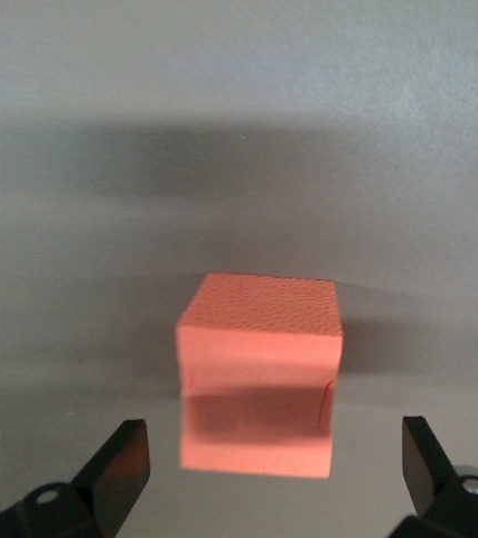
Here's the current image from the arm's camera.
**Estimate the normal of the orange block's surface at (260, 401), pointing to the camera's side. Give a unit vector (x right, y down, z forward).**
x=-0.16, y=0.27, z=-0.95

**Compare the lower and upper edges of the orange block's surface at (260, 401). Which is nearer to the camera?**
upper

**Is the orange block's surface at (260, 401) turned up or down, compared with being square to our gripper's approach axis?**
down

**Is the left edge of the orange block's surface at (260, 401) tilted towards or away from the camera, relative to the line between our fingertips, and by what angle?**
2 deg away

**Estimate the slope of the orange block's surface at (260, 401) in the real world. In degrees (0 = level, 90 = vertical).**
2 deg

